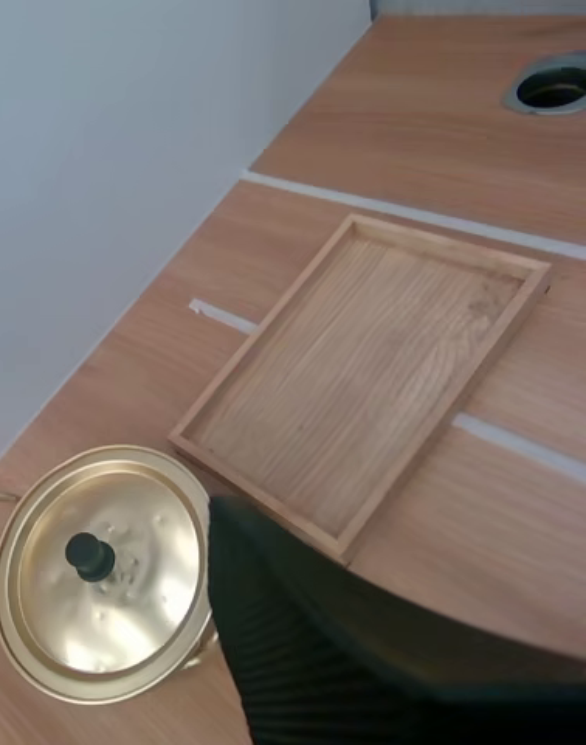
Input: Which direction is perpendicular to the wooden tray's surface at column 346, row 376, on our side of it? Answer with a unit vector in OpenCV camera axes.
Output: (-0.17, -0.52, -0.84)
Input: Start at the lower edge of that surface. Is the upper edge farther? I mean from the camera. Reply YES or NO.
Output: YES
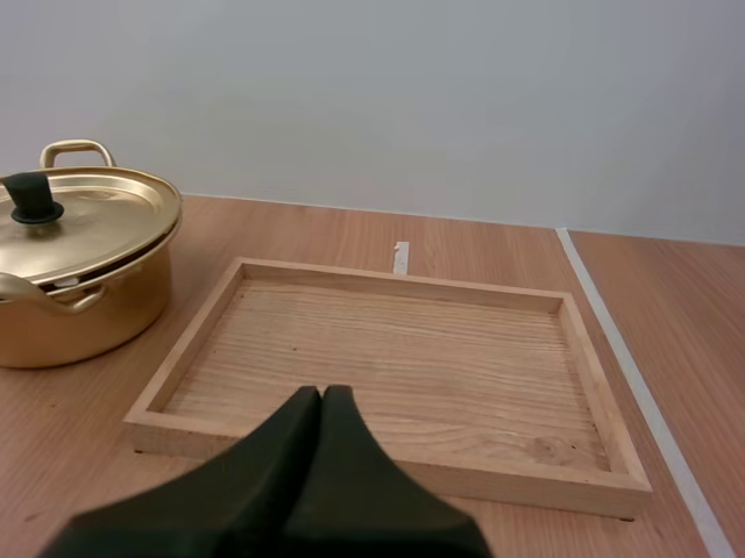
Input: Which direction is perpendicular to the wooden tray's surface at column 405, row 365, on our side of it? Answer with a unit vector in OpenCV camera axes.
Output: (0.05, -0.81, -0.58)
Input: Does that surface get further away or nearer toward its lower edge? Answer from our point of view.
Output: Nearer
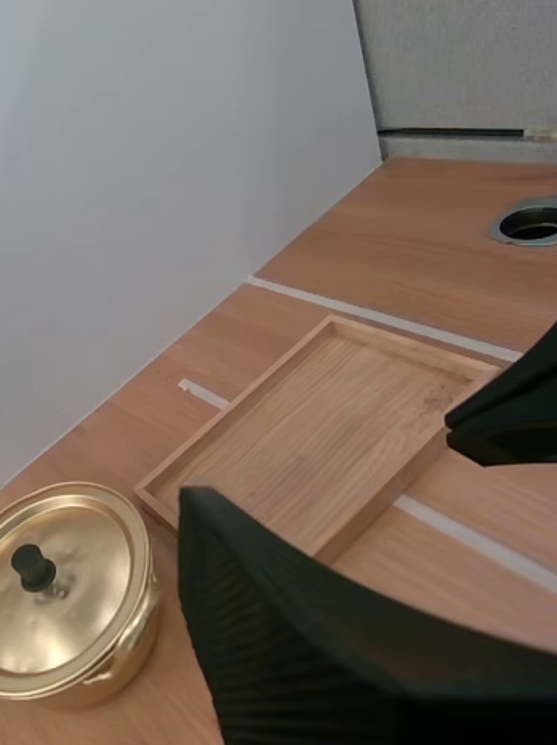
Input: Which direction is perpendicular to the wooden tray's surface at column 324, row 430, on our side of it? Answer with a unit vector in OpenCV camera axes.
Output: (-0.23, -0.70, -0.67)
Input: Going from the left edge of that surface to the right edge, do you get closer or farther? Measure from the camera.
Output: Closer
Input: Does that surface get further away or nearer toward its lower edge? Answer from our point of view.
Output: Nearer
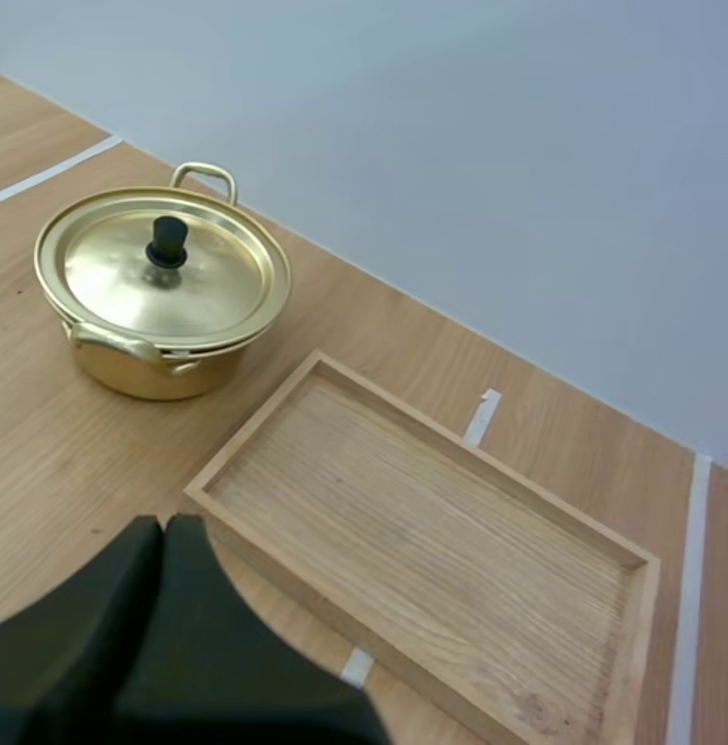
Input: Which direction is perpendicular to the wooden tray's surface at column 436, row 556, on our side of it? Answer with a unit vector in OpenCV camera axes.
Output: (0.32, -0.65, -0.68)
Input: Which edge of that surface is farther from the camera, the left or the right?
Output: Right
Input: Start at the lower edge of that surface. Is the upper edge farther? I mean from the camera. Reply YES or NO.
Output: YES
